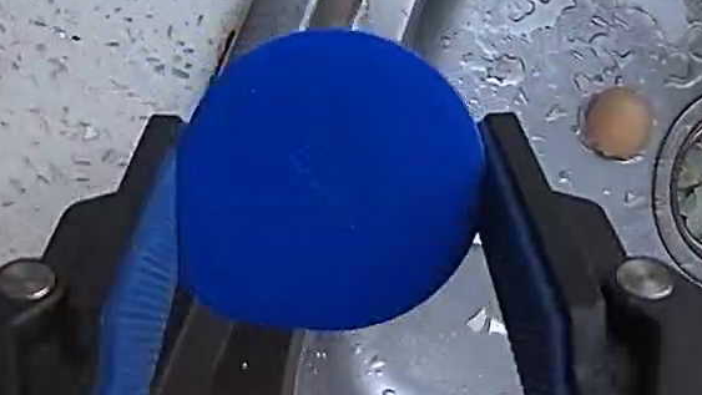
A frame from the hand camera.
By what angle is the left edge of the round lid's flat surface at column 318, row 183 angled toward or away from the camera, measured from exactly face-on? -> Away from the camera by 2°
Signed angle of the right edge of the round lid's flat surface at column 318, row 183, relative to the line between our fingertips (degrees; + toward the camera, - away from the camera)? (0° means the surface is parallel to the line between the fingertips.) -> 1
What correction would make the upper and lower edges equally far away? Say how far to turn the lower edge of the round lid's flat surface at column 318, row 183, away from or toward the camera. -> 0°
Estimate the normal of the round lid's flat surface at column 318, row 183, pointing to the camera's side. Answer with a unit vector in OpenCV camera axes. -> [0.00, 0.02, -1.00]
